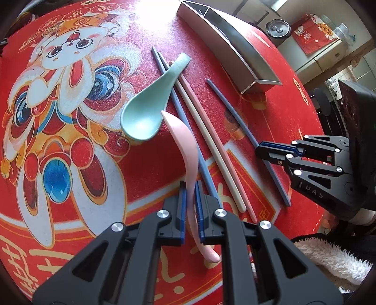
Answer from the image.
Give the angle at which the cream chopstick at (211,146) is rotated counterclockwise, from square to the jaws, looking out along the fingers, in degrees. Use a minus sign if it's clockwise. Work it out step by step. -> Ends: upper (175,81); lower (244,212)
Axis, lower to upper (right, down, forward): x=-0.45, y=-0.89, z=0.07
Fingers: x=-0.01, y=-0.28, z=0.96
Result: 29
